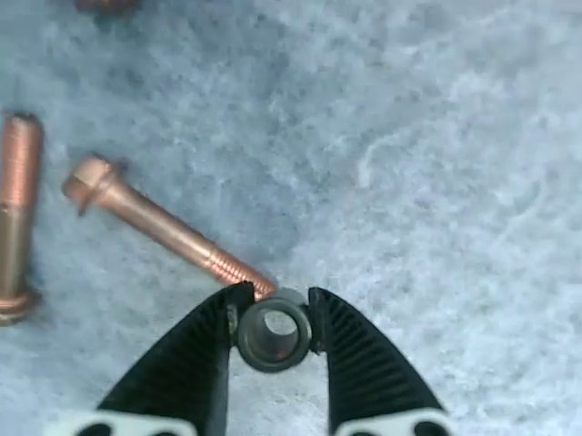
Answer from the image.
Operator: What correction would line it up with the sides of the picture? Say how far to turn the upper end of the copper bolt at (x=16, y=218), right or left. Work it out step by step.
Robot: Ends: upper (x=22, y=113); lower (x=11, y=324)
Result: turn it left by 3 degrees
